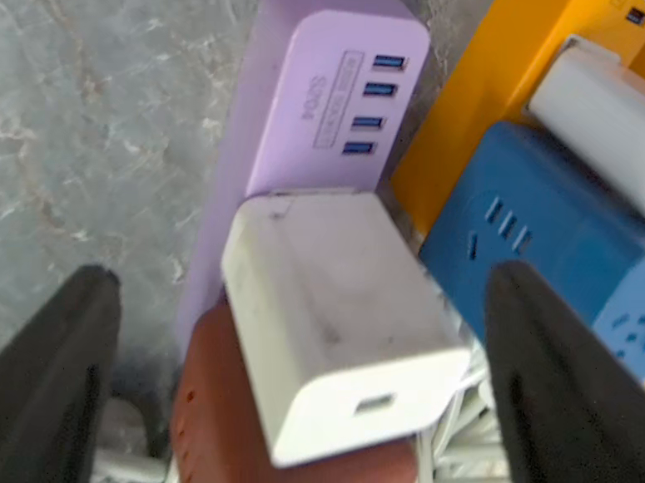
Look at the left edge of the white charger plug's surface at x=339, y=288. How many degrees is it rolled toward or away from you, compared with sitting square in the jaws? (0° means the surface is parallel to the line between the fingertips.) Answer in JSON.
{"direction": "toward", "degrees": 16}

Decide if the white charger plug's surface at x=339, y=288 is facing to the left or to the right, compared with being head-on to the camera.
Right

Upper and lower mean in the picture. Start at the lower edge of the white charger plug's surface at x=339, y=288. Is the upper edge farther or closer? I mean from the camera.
Farther

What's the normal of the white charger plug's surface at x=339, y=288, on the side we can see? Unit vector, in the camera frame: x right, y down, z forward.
x=0.30, y=-0.64, z=-0.71

